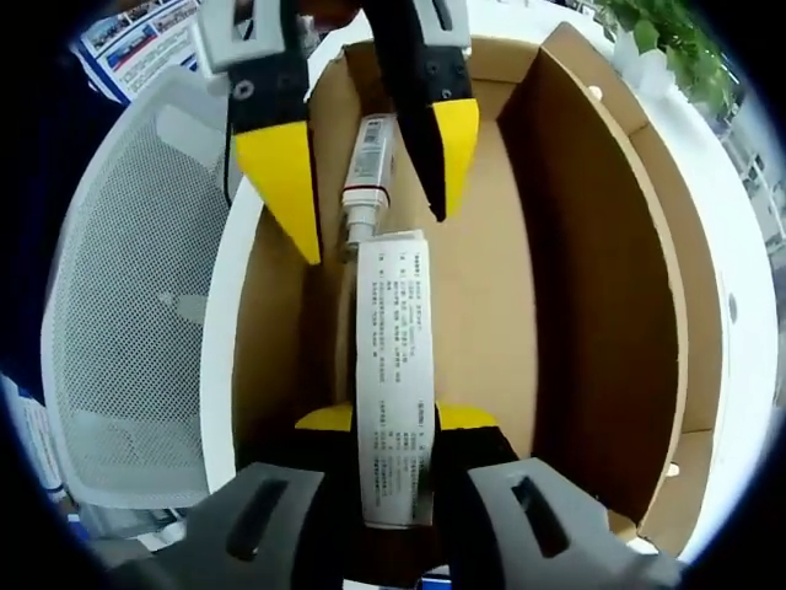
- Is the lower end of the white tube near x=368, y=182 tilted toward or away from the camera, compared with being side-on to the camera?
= toward
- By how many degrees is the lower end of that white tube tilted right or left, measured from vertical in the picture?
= 11° left
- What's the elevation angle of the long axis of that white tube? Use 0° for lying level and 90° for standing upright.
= 4°
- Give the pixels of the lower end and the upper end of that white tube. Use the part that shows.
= x=356, y=252 and x=383, y=113
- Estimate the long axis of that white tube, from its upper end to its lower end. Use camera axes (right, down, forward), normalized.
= x=-0.11, y=0.98, z=-0.17
